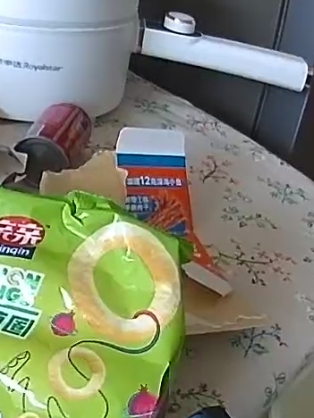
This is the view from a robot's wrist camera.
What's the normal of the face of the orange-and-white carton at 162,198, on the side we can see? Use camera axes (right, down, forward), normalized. x=0.31, y=-0.56, z=-0.77
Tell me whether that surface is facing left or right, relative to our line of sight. right
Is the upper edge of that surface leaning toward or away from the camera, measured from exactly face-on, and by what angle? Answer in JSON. {"direction": "away", "degrees": 37}
